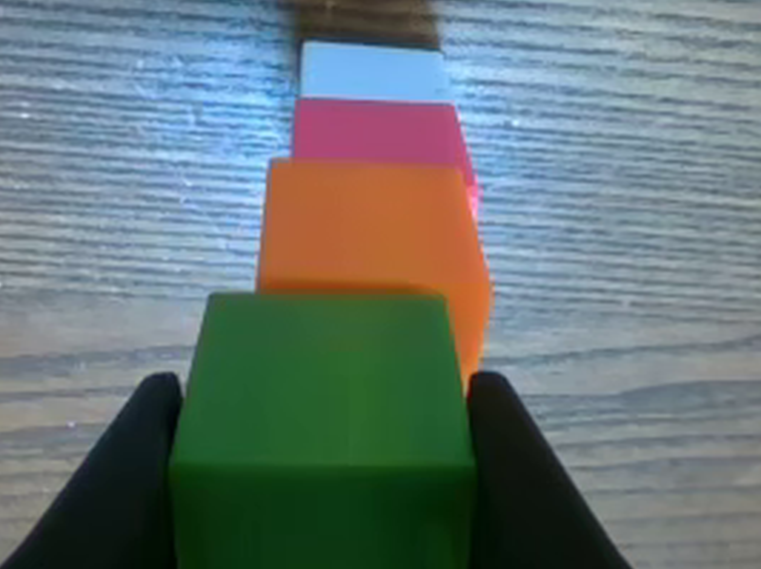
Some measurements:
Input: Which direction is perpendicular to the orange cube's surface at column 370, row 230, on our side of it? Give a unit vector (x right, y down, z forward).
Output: (0.08, -0.74, -0.67)
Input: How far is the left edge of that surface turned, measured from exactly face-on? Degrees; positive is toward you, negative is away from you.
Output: 7
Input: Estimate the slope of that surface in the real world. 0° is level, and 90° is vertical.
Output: 84 degrees
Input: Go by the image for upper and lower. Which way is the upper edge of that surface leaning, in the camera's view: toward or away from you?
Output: Away from me
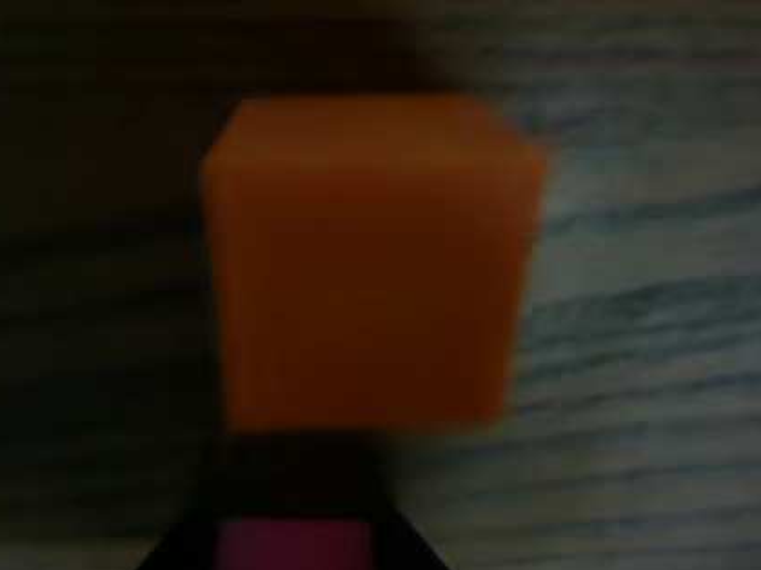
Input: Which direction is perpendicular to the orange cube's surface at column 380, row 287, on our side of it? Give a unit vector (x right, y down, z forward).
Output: (0.07, 0.43, -0.90)
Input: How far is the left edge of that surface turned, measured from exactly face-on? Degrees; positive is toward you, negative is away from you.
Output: 5
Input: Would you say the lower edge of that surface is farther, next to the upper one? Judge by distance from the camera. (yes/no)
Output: Yes
